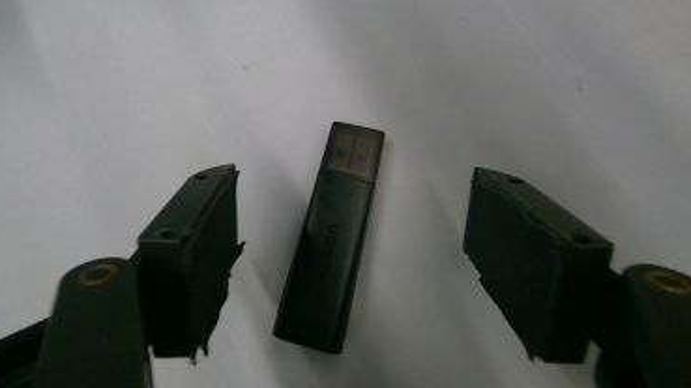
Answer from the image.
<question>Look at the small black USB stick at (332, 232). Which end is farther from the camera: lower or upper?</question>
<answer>the upper end</answer>
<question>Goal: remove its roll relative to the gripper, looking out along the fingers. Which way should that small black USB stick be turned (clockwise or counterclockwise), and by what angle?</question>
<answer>turn it 17 degrees counterclockwise</answer>
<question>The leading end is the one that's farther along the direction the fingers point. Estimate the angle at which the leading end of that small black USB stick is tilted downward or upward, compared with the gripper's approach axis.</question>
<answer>55 degrees upward</answer>
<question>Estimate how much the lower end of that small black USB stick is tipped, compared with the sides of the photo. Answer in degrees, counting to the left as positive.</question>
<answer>14</answer>
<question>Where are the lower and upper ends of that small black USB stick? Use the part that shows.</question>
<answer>(304, 345) and (357, 126)</answer>
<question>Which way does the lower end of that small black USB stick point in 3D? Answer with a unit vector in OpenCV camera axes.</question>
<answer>[-0.23, 0.95, -0.23]</answer>
